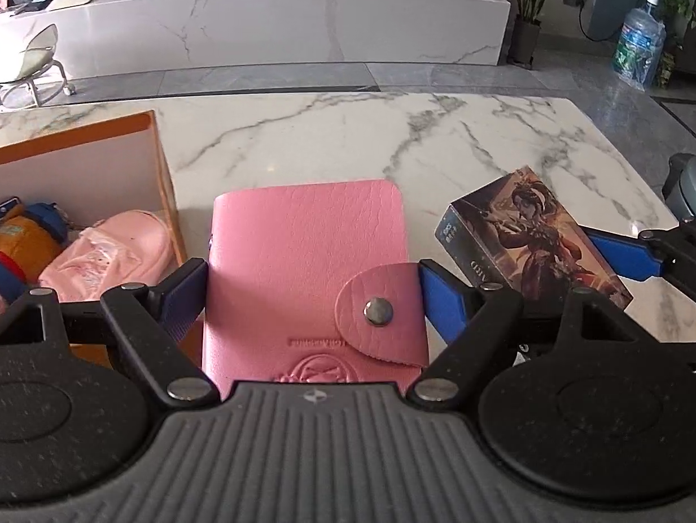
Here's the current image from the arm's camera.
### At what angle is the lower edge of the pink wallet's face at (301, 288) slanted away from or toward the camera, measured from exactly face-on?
12 deg toward the camera.

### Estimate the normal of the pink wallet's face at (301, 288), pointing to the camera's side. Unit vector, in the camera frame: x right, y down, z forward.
x=-0.01, y=-0.28, z=-0.96

